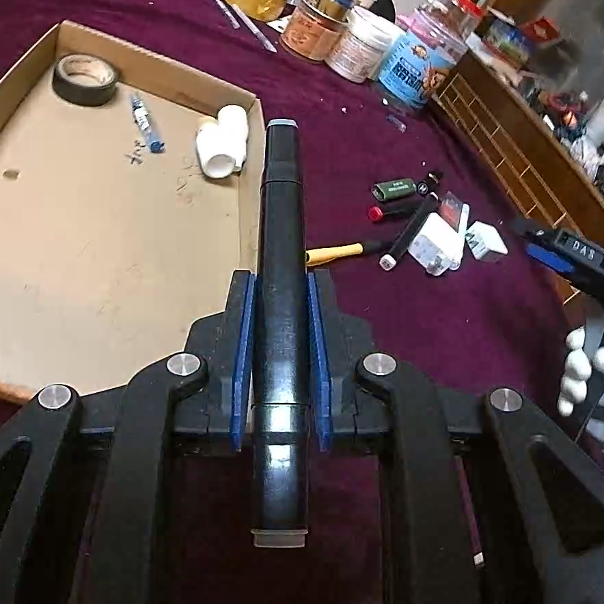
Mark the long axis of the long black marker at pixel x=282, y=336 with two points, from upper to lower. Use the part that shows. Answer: x=282, y=119 and x=280, y=548
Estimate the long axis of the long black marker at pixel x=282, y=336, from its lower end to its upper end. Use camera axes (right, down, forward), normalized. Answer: [-0.03, -0.87, 0.50]
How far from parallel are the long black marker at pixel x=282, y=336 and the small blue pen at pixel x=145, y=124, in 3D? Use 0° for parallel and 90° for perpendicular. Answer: 34°
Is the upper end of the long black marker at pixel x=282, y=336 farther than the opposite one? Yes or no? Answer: yes
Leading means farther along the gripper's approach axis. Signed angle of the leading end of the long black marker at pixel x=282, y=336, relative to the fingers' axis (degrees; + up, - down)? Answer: 28
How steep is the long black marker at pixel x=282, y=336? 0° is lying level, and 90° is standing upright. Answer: 3°
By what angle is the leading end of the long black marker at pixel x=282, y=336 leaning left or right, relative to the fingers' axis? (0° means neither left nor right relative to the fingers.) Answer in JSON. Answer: {"direction": "right", "degrees": 1}
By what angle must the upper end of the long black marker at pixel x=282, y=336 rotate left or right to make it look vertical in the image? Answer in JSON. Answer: {"turn": "none", "degrees": 0}
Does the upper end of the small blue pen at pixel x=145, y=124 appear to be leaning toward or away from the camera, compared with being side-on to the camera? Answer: away
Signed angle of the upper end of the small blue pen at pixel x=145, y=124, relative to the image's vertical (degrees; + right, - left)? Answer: -23
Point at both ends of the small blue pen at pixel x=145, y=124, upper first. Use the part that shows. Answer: x=132, y=94 and x=158, y=155
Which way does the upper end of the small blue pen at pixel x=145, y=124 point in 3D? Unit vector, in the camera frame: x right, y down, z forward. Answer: [-0.50, -0.86, 0.14]
